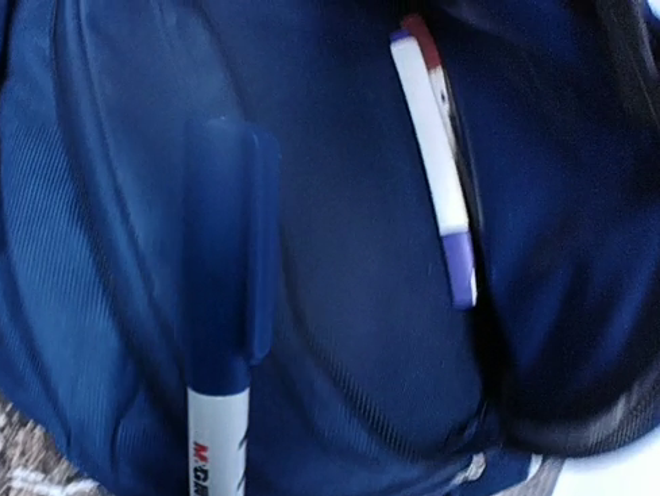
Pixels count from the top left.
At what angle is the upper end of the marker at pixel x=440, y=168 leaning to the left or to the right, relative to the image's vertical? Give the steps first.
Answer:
Ends: upper x=397, y=31; lower x=468, y=308
Result: left by 15 degrees
